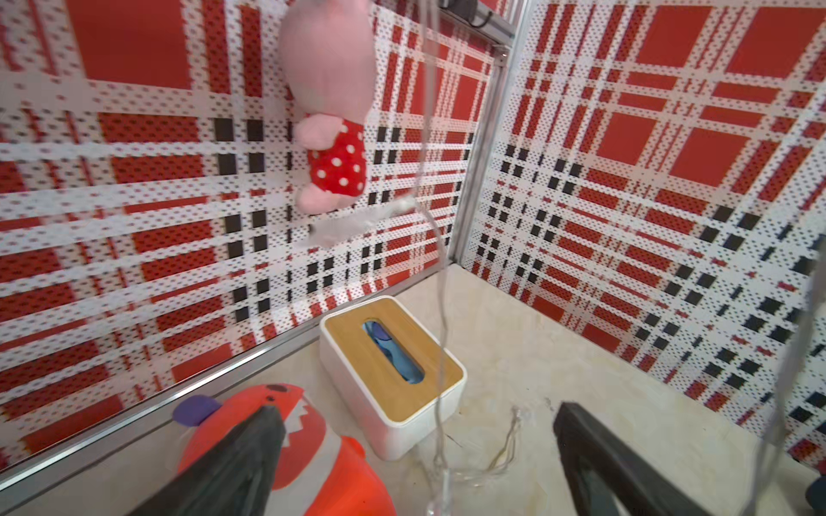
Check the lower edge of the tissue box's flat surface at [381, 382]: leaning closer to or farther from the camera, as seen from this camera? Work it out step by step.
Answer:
Normal (right, down, forward): x=0.16, y=-0.86, z=-0.48
Result: Closer to the camera.
